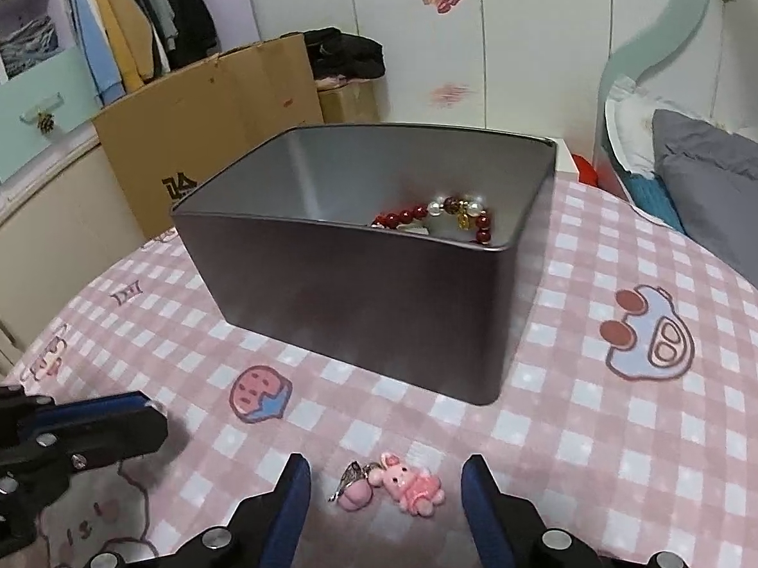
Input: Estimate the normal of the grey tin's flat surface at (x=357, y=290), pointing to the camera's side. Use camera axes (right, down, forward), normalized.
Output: (-0.46, 0.61, -0.65)
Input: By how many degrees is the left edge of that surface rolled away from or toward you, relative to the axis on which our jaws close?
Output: away by 27°
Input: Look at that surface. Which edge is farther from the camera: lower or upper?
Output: lower
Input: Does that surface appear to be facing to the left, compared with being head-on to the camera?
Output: yes
